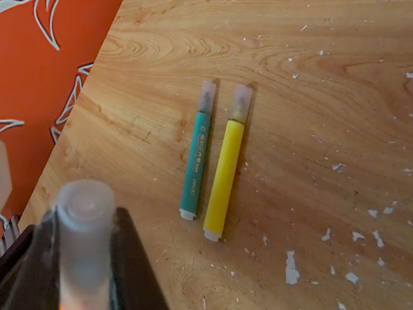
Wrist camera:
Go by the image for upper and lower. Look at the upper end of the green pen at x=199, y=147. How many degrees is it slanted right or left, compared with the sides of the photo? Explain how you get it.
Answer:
Ends: upper x=209, y=81; lower x=187, y=219
Result: right by 9 degrees
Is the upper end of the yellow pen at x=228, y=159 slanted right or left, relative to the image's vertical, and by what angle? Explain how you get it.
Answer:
Ends: upper x=245, y=85; lower x=210, y=239
Result: right by 13 degrees
